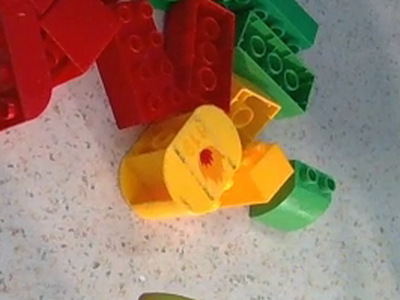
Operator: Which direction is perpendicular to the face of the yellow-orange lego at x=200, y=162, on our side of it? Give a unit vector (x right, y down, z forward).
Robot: (0.74, -0.18, -0.65)
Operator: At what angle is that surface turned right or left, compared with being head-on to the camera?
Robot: 48° right.
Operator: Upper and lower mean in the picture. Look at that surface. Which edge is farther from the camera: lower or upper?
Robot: Upper.
